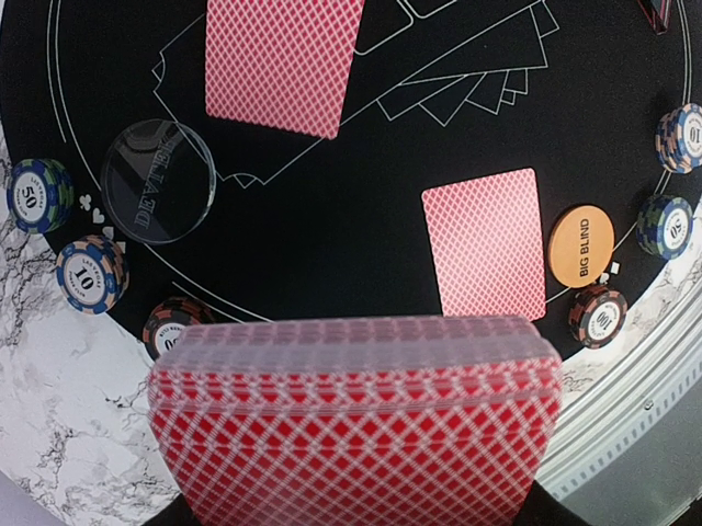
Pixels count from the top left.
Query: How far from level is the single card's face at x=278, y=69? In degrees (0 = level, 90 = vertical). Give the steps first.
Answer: Normal (right, down, forward): (-0.01, 0.41, -0.91)
Up: (0.06, 0.31, -0.95)
Result: 8°
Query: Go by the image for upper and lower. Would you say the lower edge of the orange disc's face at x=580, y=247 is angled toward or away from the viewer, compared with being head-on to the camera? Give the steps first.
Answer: Normal (right, down, forward): (0.04, 0.29, -0.96)
Result: away
